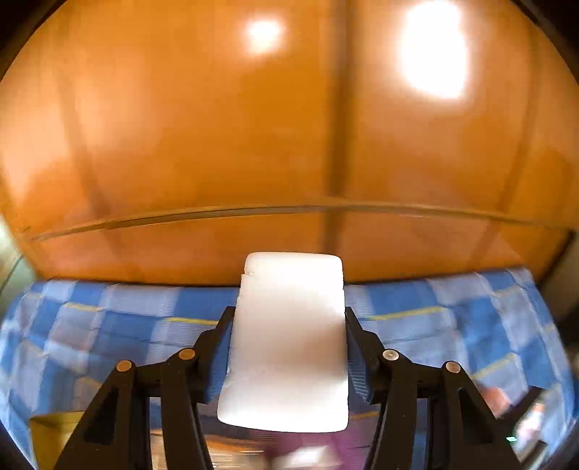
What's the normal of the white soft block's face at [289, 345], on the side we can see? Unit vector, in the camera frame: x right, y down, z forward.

(0.01, -0.63, -0.78)

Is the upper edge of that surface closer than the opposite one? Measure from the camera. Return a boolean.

false

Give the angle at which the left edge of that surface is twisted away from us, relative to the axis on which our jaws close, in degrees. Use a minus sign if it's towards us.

1

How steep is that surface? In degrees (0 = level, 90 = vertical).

11°

